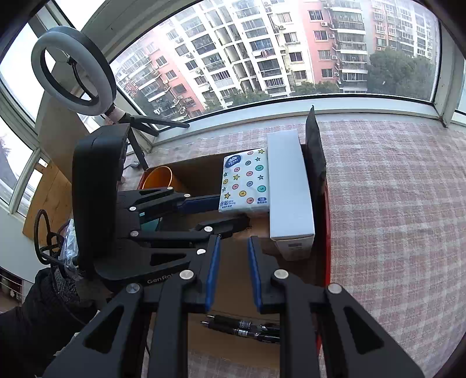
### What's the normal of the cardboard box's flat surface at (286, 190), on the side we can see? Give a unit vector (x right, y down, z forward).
(-0.37, -0.49, -0.79)

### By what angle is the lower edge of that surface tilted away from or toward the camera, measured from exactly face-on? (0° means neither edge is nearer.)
toward by 29 degrees

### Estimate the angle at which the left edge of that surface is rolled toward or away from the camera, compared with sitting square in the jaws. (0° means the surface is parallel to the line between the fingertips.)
away by 22 degrees

